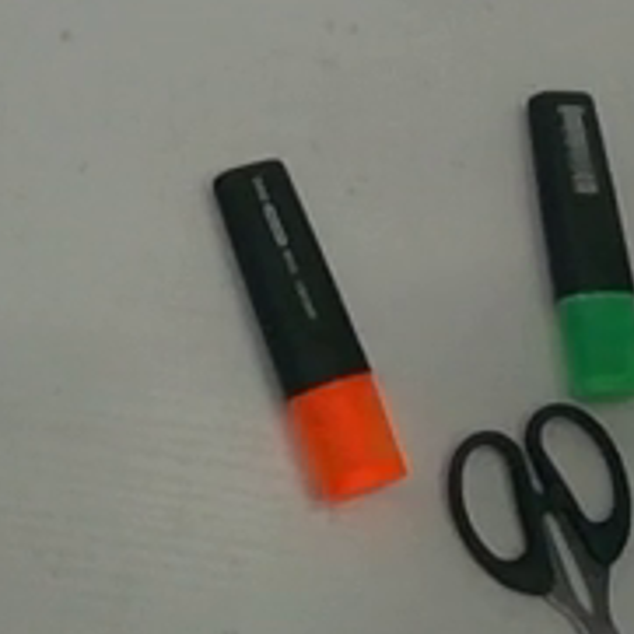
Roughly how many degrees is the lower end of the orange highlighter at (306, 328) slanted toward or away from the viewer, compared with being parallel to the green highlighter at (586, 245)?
5° away.
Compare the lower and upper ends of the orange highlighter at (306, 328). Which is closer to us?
Lower.
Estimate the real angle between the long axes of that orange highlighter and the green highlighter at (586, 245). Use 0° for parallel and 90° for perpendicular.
13°.
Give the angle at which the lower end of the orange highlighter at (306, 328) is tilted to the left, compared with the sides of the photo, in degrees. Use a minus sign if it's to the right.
-19
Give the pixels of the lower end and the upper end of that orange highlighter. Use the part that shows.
(363, 493) and (249, 163)
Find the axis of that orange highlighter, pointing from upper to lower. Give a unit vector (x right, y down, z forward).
(0.32, 0.92, -0.22)
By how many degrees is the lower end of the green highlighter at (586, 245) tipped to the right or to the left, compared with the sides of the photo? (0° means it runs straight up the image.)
10° right.
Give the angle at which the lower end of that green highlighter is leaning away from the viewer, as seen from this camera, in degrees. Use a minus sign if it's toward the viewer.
-20
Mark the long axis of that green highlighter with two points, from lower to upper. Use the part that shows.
(615, 400) and (558, 89)
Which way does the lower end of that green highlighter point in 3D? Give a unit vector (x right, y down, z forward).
(0.11, 0.95, -0.31)
